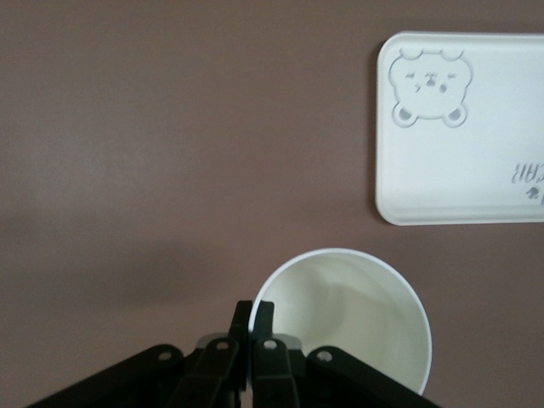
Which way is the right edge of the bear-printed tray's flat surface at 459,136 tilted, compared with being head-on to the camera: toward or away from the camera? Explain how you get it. Normal (right, down, forward): (0.07, 0.07, -0.99)
Result: away
